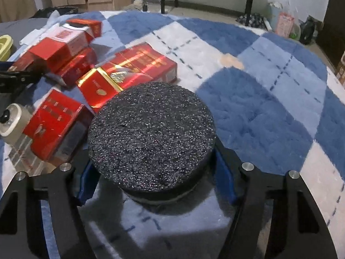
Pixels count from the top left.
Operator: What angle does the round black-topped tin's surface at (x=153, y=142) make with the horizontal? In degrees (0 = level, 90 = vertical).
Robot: 4°
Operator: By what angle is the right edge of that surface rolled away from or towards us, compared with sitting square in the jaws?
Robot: 4° towards
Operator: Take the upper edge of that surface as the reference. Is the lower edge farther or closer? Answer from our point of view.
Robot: closer
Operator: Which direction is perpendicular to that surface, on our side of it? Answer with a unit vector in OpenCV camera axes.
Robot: [0.03, -0.44, -0.90]
